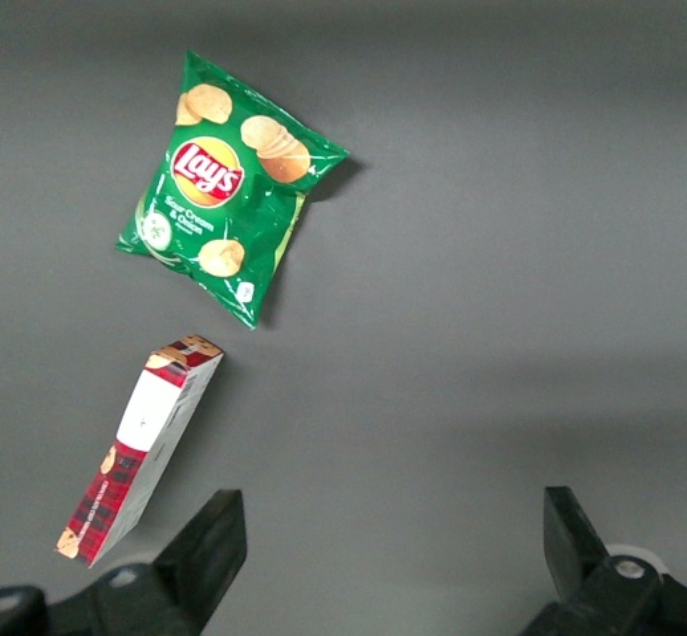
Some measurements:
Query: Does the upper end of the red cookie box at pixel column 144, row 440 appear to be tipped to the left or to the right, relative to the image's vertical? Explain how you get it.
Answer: Ends: upper column 197, row 335; lower column 81, row 564
Result: To the right.
